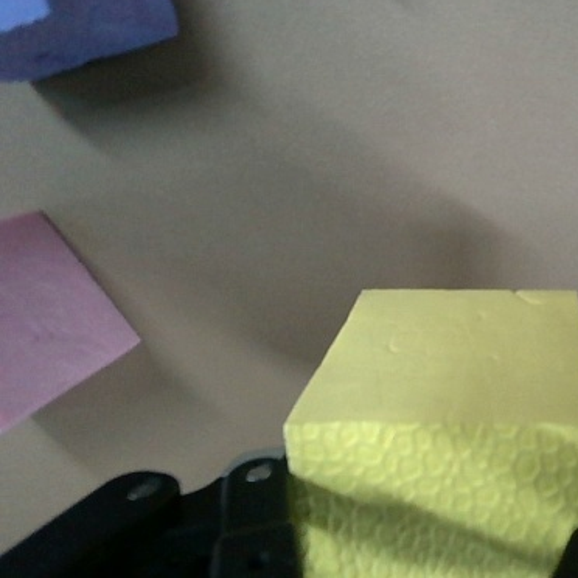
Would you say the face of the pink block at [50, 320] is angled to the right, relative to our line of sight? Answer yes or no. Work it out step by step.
Normal (right, down, forward): x=0.73, y=-0.48, z=-0.48
Result: yes
